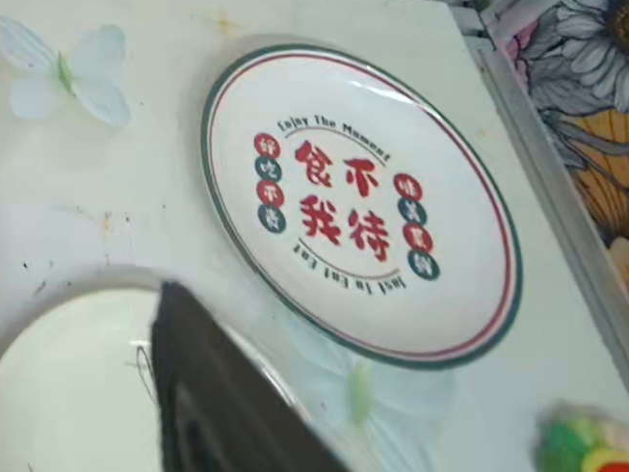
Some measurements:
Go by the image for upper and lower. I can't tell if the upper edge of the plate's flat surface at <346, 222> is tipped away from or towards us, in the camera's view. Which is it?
away from us

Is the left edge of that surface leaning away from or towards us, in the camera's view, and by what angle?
33 degrees towards us

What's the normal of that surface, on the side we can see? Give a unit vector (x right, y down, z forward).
[0.48, -0.33, -0.81]

